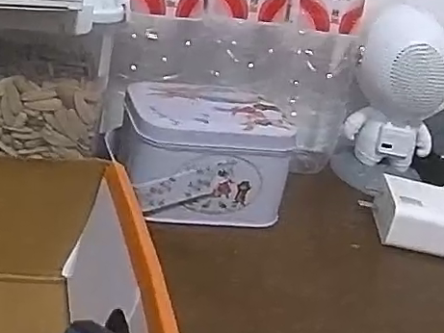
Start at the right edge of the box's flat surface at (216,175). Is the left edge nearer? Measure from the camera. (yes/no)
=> Yes.
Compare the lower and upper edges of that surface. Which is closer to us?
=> The upper edge.
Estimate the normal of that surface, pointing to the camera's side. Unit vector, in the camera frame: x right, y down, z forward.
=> (0.31, 0.40, -0.87)
